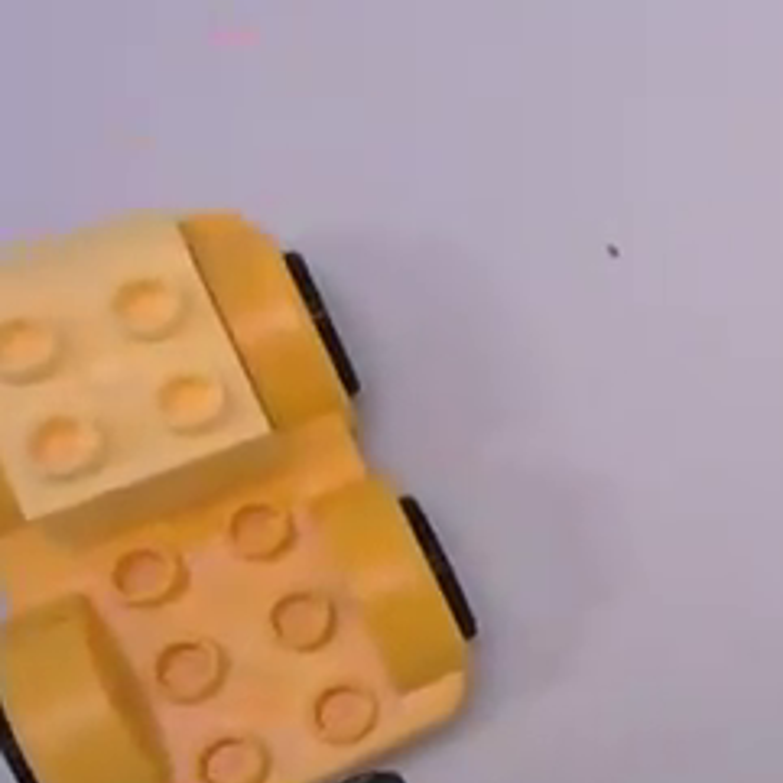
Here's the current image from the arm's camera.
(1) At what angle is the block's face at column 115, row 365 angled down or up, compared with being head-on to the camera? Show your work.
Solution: Normal (right, down, forward): [-0.07, -0.31, -0.95]
Result: 20 deg up.
